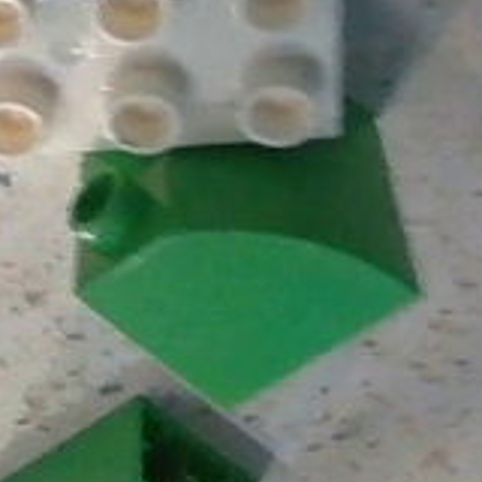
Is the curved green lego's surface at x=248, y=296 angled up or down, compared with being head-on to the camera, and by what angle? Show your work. Normal (right, down, forward): x=0.08, y=0.70, z=-0.71
Result: 47° down
